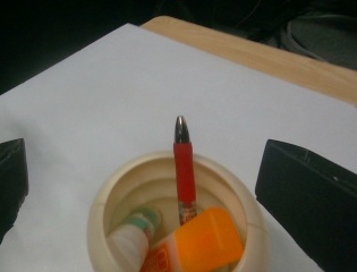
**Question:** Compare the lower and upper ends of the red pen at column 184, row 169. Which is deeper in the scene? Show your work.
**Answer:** Ends: lower column 188, row 224; upper column 180, row 117
Axis, upper to lower (right, down, forward): x=0.08, y=0.99, z=0.13
Result: Lower.

